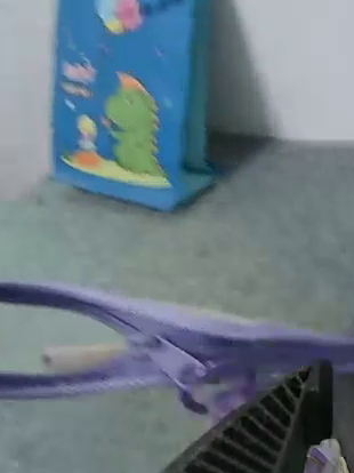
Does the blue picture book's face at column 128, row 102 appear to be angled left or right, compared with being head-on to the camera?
left
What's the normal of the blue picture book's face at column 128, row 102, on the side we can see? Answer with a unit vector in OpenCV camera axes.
(-0.68, 0.16, -0.72)
